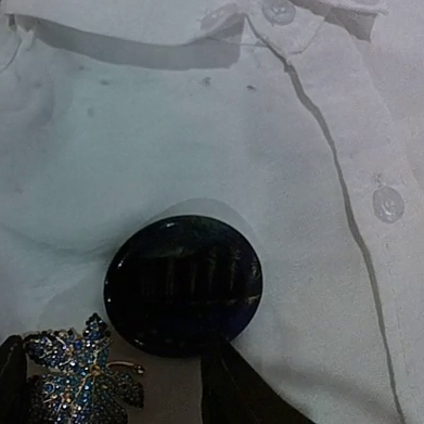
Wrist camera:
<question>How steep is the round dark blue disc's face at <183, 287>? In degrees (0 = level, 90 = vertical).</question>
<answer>4°.</answer>
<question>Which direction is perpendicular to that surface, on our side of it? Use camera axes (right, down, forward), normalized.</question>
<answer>x=0.11, y=-0.02, z=-0.99</answer>
